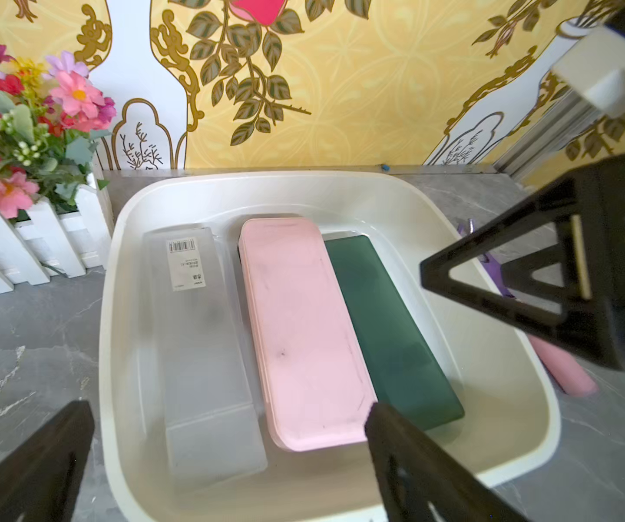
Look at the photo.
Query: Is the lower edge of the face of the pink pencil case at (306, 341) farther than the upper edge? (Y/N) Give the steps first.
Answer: Normal (right, down, forward): (0.33, -0.53, -0.78)
Result: N
